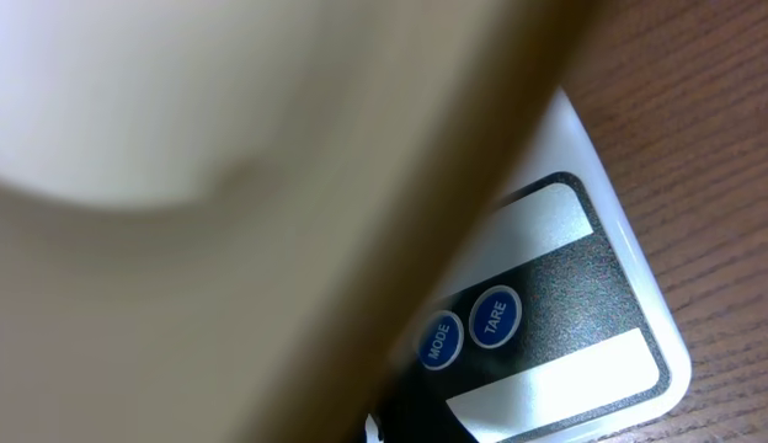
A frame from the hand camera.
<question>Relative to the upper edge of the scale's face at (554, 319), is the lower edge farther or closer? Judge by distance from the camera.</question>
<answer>farther</answer>
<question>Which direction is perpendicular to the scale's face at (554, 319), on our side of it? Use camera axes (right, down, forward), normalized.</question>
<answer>x=-0.14, y=0.16, z=-0.98</answer>
